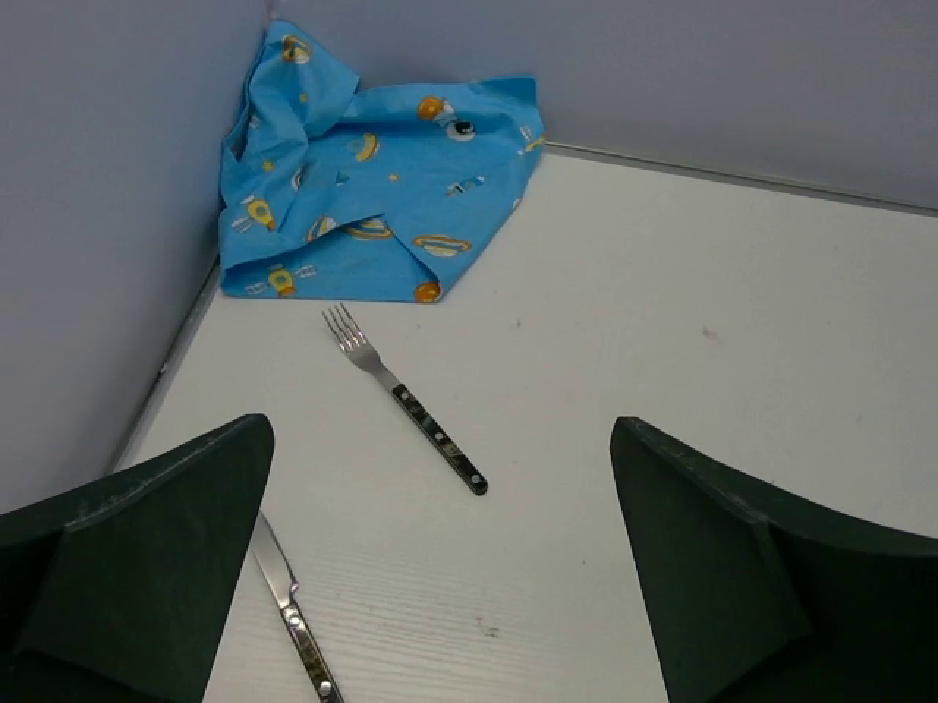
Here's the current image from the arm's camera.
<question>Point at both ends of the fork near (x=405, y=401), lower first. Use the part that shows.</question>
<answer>(x=486, y=491) and (x=325, y=310)</answer>
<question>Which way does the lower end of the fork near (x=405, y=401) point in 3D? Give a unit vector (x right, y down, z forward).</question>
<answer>[0.64, 0.64, -0.43]</answer>
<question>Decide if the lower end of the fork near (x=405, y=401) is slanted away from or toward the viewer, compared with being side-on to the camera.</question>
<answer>Toward the viewer</answer>
